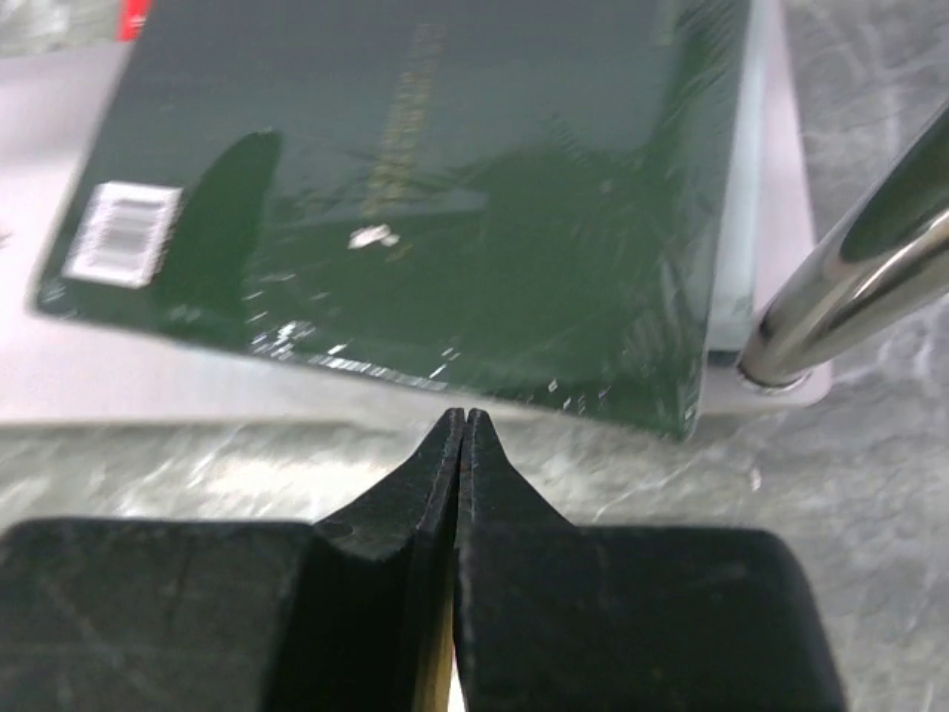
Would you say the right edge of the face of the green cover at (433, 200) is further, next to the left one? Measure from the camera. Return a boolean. False
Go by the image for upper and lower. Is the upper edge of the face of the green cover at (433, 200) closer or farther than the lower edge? Farther.
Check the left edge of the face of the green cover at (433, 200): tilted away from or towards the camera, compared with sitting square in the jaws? Away.
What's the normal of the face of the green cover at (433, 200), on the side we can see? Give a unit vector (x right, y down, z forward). x=-0.18, y=-0.25, z=-0.95
